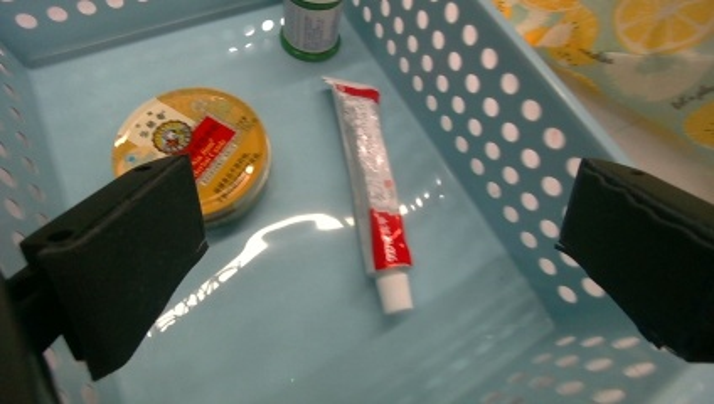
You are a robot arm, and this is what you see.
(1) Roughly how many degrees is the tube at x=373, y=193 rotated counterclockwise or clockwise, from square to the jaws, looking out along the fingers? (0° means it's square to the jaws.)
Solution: CCW by 13 degrees
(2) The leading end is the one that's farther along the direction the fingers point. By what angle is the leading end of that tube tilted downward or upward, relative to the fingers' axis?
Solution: up by 48 degrees
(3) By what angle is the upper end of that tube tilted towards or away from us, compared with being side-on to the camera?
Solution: away by 28 degrees
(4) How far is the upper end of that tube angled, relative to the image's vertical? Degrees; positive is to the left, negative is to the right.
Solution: 12
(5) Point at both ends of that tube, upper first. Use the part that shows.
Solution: x=348, y=71 and x=397, y=313
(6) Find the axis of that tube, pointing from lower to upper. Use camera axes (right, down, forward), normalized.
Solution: x=-0.17, y=-0.90, z=0.40
